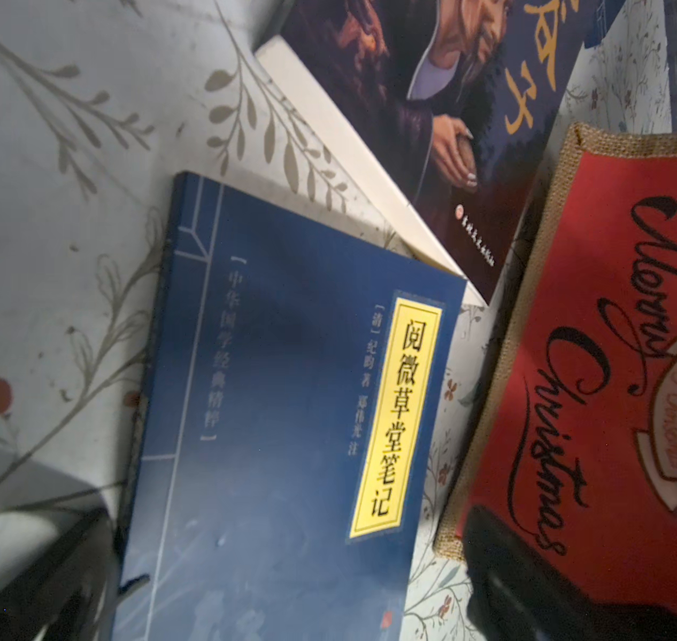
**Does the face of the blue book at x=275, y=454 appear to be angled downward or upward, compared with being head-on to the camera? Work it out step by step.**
Normal (right, down, forward): (0.65, 0.14, -0.75)
Result: down

